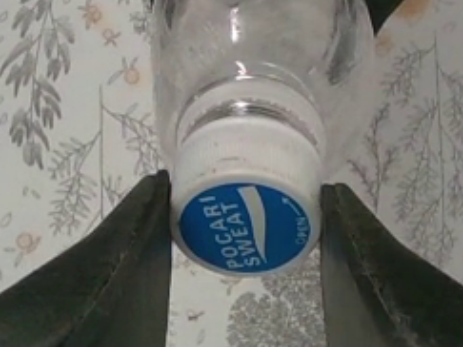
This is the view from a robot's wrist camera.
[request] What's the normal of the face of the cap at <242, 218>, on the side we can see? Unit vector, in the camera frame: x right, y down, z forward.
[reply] x=-0.05, y=0.53, z=-0.85
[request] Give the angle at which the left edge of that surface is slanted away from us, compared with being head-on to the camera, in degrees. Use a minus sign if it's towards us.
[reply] 3
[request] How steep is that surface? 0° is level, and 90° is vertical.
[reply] 46 degrees
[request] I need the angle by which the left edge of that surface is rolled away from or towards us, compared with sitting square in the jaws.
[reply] Away by 1 degree
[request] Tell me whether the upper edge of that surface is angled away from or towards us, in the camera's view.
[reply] Towards
